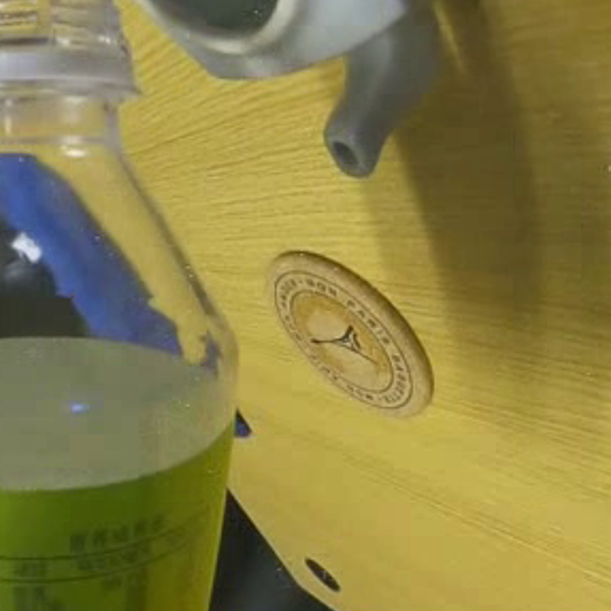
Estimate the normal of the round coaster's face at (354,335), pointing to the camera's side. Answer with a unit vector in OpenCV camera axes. [-0.63, 0.63, -0.45]
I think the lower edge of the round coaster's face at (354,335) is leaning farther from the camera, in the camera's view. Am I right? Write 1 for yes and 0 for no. 1
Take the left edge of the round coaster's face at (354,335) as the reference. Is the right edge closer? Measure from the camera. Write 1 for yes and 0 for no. 1
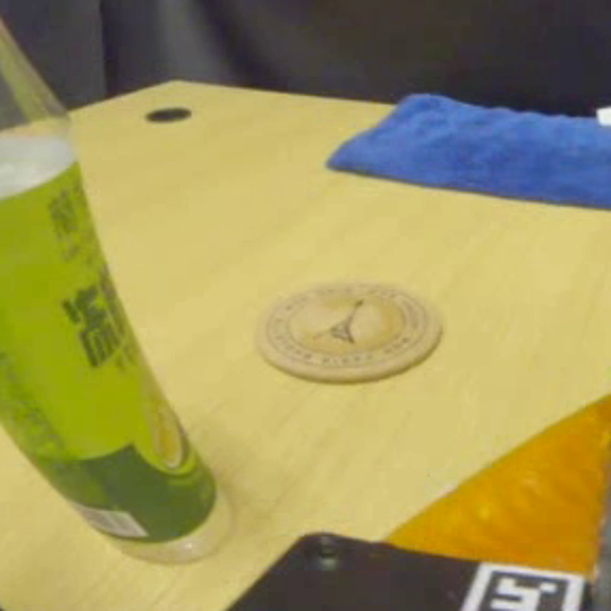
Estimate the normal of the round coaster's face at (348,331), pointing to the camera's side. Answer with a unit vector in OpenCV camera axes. [-0.15, -0.84, -0.51]
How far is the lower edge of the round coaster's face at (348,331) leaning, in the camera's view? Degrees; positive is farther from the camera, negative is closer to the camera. -56
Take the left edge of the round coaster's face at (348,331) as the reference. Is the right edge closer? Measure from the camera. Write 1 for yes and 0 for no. 1
